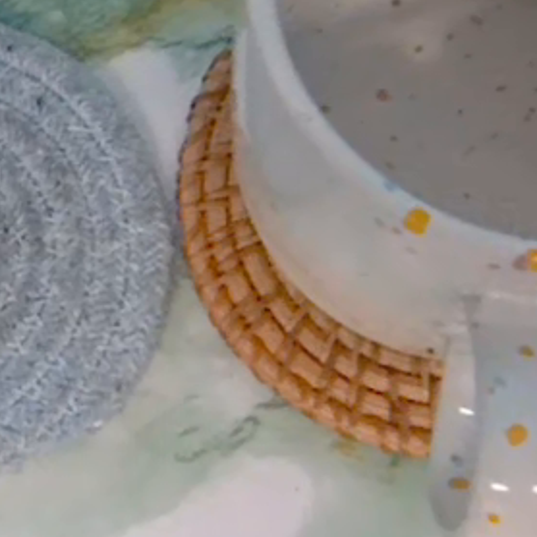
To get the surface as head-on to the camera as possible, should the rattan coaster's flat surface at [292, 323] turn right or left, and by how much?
turn it 6° left

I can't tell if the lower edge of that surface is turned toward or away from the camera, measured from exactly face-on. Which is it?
toward

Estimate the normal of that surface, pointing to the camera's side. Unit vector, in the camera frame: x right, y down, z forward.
(0.09, -0.26, -0.96)

